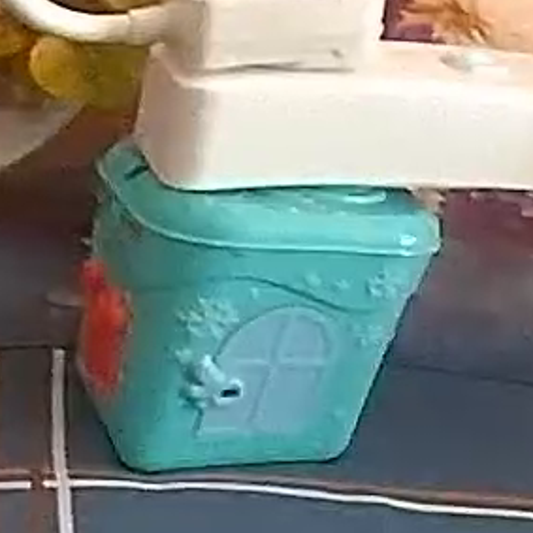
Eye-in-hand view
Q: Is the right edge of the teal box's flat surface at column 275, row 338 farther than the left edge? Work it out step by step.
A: Normal (right, down, forward): [0.33, 0.48, -0.81]
Result: Yes
